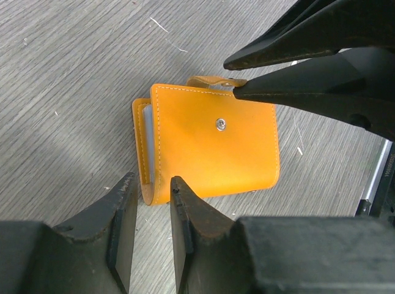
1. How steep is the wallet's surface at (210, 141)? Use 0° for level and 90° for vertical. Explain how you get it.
Normal (right, down, forward): (0.53, -0.08, -0.84)
Up: (0.54, -0.16, -0.83)
Result: 4 degrees
